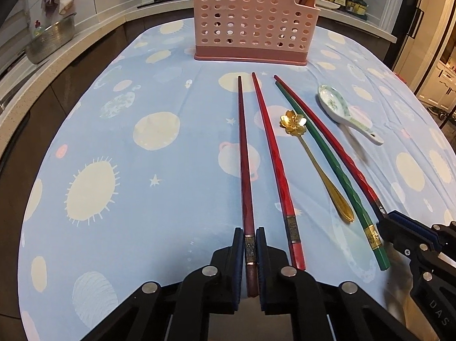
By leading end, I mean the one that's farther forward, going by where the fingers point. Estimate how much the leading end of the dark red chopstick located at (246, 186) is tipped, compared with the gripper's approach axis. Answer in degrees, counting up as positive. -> 43
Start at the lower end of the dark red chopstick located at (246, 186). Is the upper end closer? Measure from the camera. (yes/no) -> no
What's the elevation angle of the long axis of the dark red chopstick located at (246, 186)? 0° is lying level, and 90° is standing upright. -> 1 degree
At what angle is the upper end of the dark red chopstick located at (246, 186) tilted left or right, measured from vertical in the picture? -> left by 4 degrees
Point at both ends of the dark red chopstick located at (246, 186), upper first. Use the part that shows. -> (239, 76) and (253, 297)
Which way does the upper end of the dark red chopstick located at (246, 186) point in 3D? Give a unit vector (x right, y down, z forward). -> [0.00, -0.82, 0.57]
